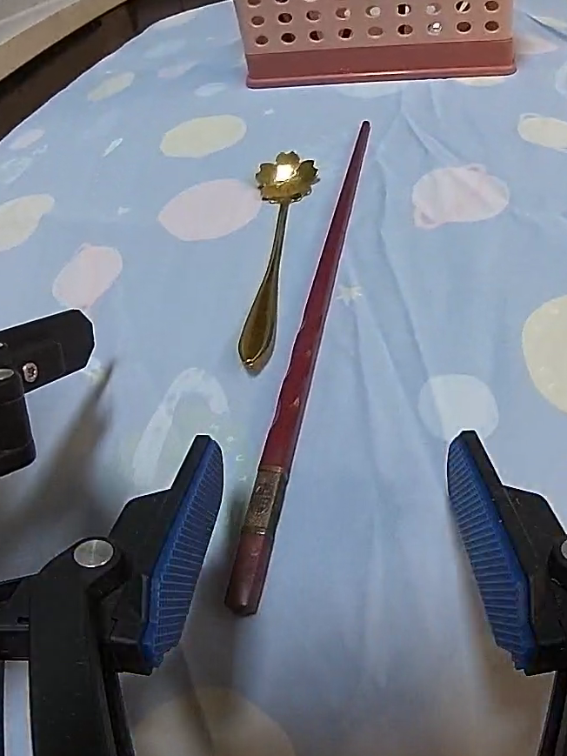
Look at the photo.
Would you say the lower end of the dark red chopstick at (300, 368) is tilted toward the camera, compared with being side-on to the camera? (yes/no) yes
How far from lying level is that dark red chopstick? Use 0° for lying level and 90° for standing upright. 1 degree
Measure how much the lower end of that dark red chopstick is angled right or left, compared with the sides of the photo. left by 15 degrees
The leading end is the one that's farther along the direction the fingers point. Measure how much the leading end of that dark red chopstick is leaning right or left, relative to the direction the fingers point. right by 11 degrees
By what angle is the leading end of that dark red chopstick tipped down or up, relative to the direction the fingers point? up by 32 degrees
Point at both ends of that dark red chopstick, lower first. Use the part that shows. (237, 614) and (367, 121)
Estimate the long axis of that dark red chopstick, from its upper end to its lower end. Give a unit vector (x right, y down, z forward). [-0.22, 0.79, -0.58]
